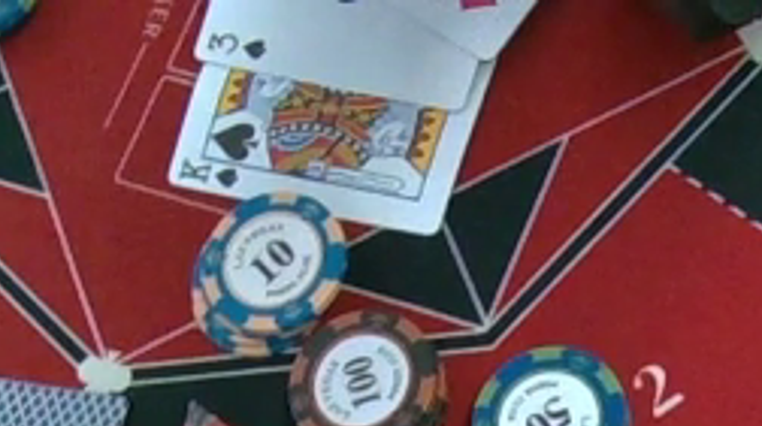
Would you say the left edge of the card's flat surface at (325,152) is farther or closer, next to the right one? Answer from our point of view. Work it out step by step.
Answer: Normal (right, down, forward): x=-0.38, y=-0.49, z=-0.78
Result: Farther
